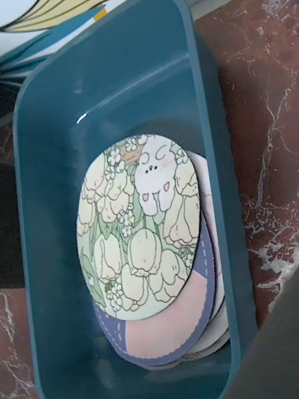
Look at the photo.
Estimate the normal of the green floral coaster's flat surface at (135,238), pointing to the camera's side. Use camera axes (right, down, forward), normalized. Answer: [-0.71, -0.16, -0.69]
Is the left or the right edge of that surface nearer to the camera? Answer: the right edge
